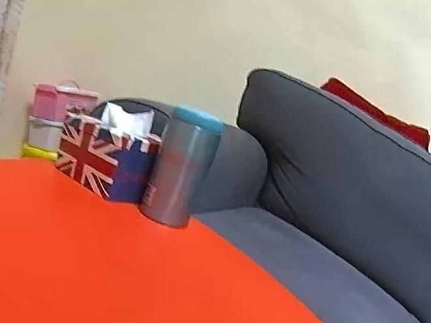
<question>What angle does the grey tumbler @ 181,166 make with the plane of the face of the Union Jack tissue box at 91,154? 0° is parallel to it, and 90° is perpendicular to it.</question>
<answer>2°</answer>
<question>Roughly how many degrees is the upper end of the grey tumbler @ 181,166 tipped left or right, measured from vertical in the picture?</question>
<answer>22° right</answer>
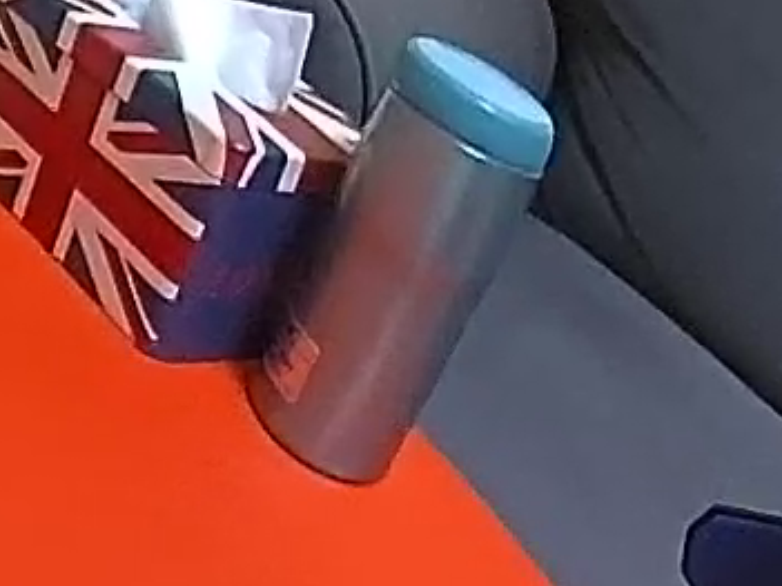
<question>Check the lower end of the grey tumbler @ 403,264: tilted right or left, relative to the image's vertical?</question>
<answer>left</answer>
